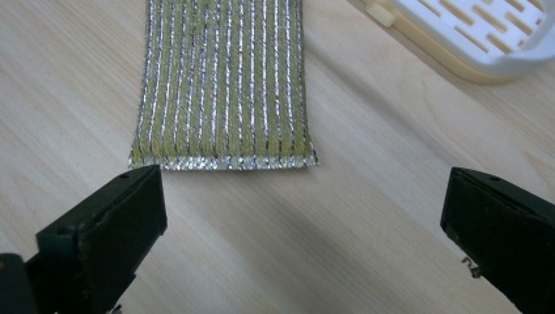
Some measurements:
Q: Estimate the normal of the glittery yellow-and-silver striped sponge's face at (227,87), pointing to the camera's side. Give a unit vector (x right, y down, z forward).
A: (-0.01, -0.21, -0.98)
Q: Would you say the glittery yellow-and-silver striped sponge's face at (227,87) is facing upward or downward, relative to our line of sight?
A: upward
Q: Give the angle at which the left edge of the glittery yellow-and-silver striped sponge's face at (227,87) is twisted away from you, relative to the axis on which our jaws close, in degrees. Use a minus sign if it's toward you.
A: 1
